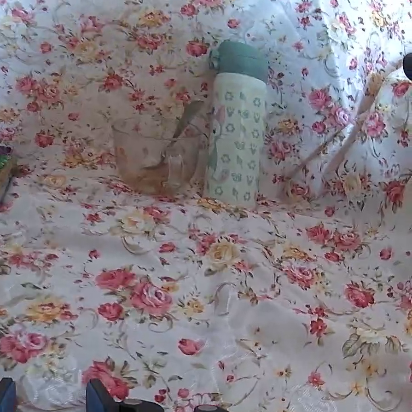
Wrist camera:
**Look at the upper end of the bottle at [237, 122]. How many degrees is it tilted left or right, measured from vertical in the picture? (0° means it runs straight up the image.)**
Right by 6°.

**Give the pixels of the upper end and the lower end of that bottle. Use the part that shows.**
[242, 43] and [226, 203]

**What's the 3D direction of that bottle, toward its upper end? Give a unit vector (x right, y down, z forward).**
x=0.20, y=-0.97, z=-0.12

